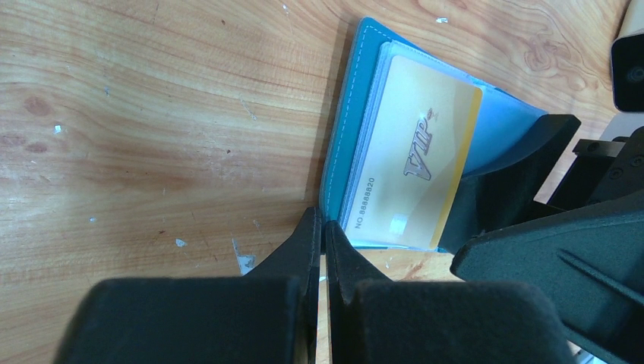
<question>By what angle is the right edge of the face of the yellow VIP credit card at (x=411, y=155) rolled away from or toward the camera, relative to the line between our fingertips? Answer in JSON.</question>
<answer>{"direction": "away", "degrees": 24}</answer>
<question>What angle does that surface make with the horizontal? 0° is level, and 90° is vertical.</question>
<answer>12 degrees.</answer>
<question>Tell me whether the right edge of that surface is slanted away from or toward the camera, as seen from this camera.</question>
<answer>Away.</answer>
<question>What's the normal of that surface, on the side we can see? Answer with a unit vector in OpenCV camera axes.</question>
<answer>[0.38, 0.22, -0.90]</answer>
